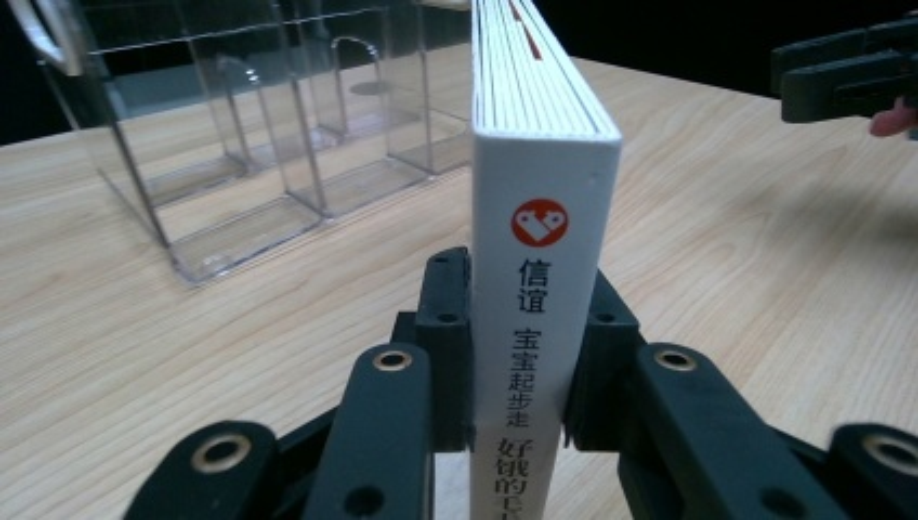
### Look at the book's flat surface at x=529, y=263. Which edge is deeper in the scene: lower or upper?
lower

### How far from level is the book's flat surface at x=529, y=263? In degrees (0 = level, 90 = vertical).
88 degrees

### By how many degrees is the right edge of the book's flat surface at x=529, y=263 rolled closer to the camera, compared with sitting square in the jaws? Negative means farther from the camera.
2

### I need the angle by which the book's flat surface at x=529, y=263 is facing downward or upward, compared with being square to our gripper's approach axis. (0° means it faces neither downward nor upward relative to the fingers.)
17 degrees down

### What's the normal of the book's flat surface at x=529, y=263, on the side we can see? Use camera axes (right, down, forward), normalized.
[-0.04, 0.57, -0.82]

